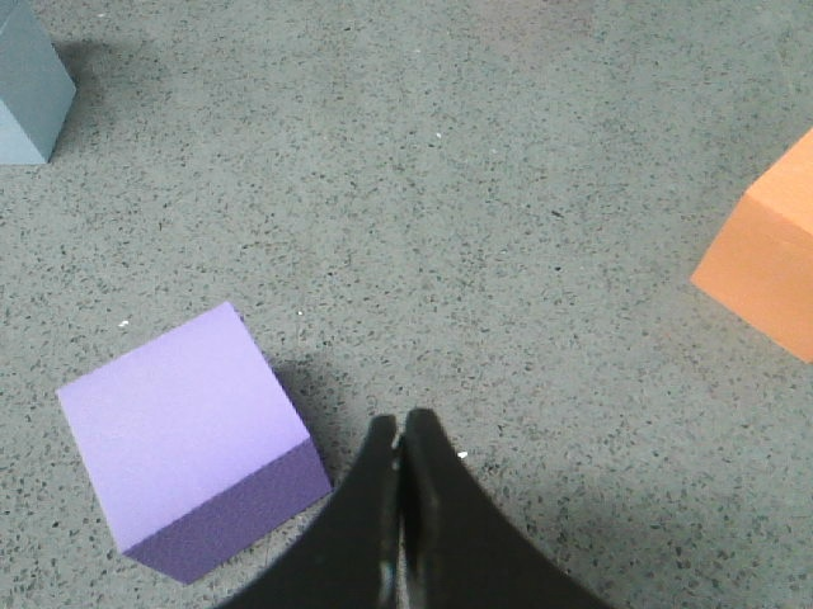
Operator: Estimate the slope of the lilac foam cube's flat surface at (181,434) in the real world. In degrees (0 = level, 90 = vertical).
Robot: 1°
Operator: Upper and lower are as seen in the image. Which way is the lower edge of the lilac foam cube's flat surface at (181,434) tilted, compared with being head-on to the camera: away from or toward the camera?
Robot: Toward the camera
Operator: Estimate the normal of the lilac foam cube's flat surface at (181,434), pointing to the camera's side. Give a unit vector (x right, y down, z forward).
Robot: [0.00, -0.51, -0.86]
